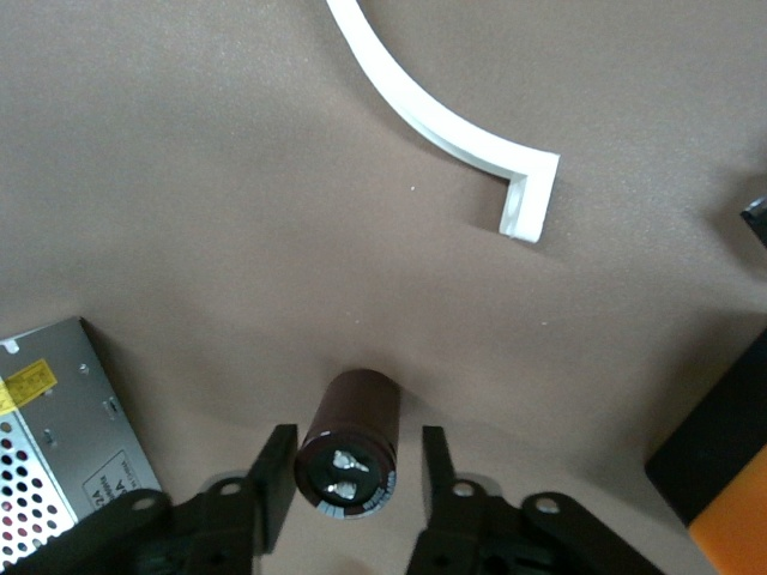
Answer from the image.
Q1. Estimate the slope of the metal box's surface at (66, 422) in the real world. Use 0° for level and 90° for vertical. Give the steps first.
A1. Normal (right, down, forward): (0.94, -0.30, -0.16)
Up: (-0.09, 0.23, -0.97)
Result: 90°

